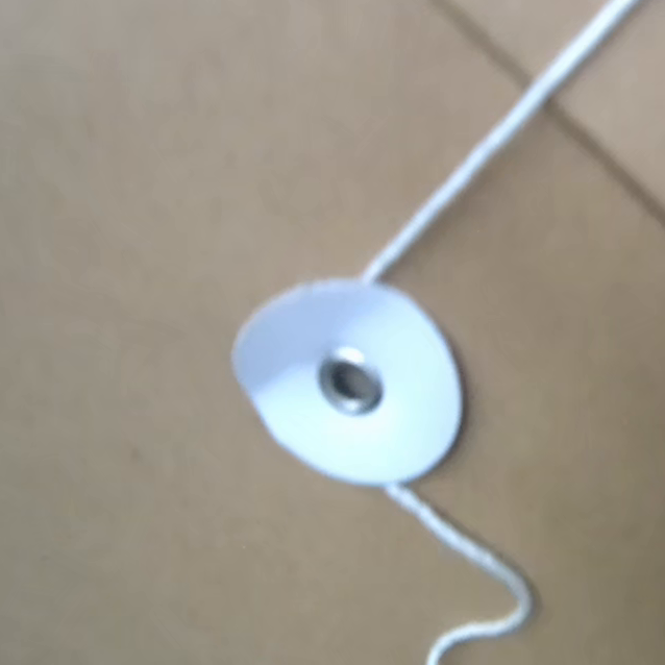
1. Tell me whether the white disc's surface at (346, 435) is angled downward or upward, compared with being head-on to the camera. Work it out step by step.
Normal (right, down, forward): x=-0.49, y=0.37, z=-0.79
Result: down
